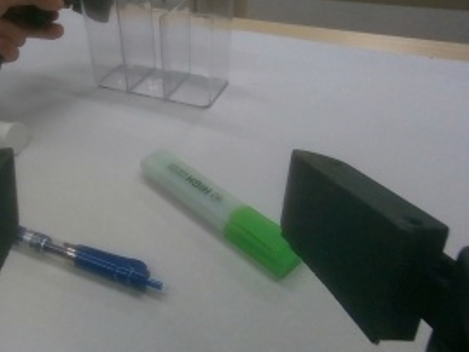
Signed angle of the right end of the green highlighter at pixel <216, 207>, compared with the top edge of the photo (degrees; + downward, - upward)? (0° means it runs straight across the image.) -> 36
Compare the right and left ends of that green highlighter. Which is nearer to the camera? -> Right.
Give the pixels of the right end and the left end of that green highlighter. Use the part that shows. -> <296, 266> and <145, 156>
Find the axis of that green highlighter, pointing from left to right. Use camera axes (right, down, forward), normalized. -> (0.75, 0.48, -0.46)
